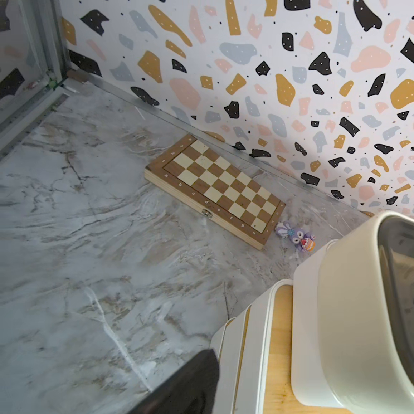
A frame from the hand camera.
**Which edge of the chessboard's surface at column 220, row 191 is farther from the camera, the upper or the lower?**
upper

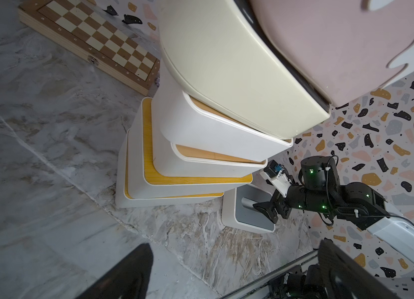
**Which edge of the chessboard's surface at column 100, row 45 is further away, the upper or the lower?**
upper

